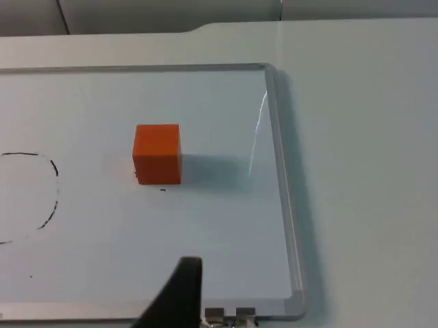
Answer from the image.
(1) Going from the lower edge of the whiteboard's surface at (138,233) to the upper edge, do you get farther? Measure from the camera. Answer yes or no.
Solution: yes
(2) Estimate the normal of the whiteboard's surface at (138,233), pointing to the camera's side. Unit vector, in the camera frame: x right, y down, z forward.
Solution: [-0.02, -0.67, -0.74]
